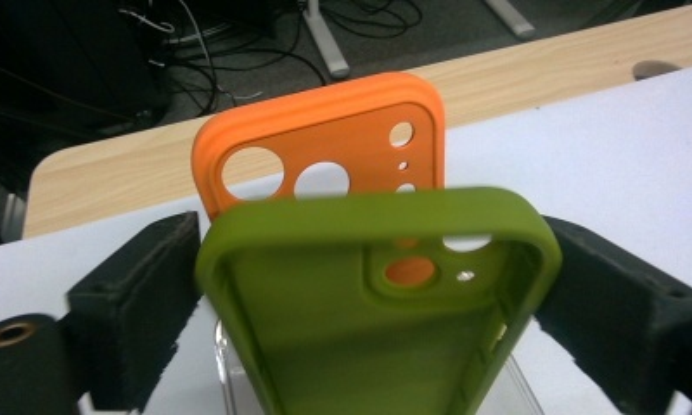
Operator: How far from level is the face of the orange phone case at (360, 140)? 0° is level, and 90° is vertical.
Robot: 68 deg
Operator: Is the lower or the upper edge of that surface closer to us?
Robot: upper
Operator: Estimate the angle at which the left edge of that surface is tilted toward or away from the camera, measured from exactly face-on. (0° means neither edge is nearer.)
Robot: 19 deg toward
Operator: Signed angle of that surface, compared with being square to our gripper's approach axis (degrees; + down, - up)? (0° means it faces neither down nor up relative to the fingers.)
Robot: 18
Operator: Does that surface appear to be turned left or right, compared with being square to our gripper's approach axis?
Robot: right
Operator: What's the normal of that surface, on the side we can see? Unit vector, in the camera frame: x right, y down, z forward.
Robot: (0.26, 0.57, -0.78)
